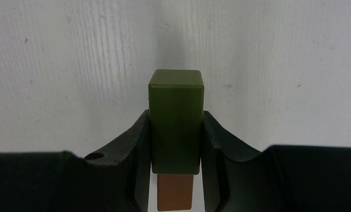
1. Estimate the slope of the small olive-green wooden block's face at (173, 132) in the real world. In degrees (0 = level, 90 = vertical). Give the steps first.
Normal (right, down, forward): (-0.03, 0.42, -0.91)
Up: (0.07, 0.40, -0.91)
Result: 6°
